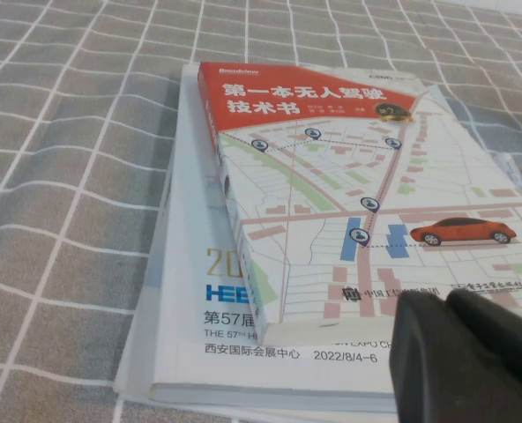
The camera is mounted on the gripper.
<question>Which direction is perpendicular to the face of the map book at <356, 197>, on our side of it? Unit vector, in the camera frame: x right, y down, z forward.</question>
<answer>[0.14, -0.75, -0.64]</answer>
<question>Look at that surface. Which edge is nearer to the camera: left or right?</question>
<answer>left</answer>
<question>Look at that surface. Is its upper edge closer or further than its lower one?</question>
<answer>further</answer>
